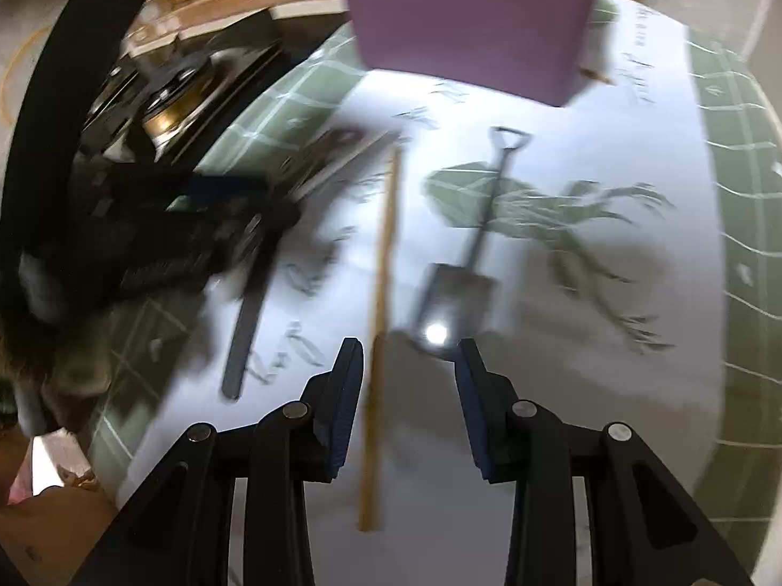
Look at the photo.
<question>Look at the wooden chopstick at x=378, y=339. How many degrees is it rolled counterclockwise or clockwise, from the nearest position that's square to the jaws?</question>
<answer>4 degrees clockwise.</answer>
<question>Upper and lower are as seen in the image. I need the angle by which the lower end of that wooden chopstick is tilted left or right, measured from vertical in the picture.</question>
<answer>5 degrees left.</answer>
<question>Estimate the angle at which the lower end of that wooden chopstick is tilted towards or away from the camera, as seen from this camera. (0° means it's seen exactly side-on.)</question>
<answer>16 degrees towards.</answer>
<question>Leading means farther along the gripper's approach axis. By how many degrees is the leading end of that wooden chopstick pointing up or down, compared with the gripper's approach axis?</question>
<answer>50 degrees up.</answer>
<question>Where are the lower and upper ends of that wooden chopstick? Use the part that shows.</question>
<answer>x=366, y=531 and x=397, y=144</answer>
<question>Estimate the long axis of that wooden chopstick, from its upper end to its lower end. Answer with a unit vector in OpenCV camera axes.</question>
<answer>(-0.07, 0.94, -0.33)</answer>
